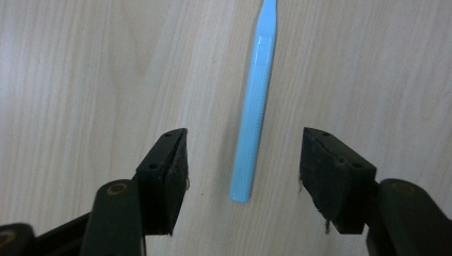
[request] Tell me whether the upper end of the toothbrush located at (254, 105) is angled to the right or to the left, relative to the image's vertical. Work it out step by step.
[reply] Ends: upper (271, 0); lower (238, 202)
Result: to the right
